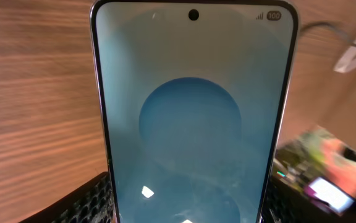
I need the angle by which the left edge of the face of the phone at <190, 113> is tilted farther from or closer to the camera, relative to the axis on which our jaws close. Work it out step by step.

Normal (right, down, forward): (-0.07, 0.34, -0.94)
Line between the fingertips: (1.00, 0.01, -0.06)
Result: Farther by 1°

